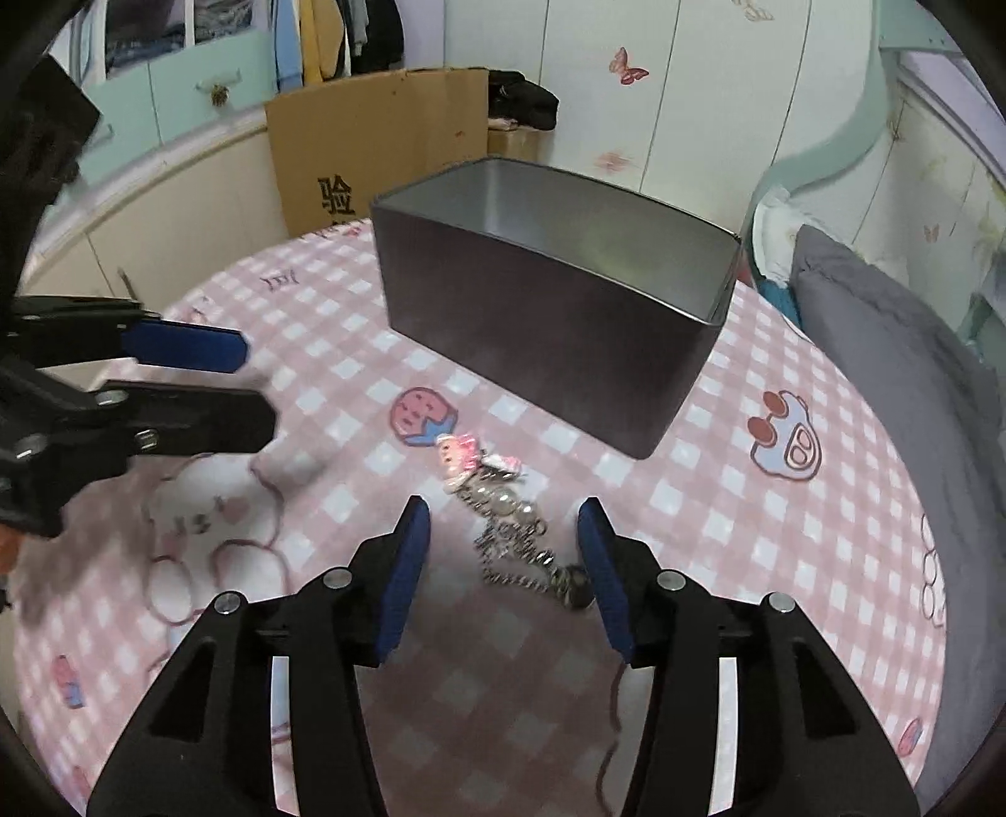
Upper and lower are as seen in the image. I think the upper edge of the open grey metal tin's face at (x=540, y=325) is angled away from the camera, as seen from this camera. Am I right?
nope
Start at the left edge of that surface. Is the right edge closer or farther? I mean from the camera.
closer
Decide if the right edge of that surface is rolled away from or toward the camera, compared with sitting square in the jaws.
toward
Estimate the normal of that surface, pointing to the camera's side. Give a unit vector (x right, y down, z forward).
[-0.56, 0.63, -0.54]
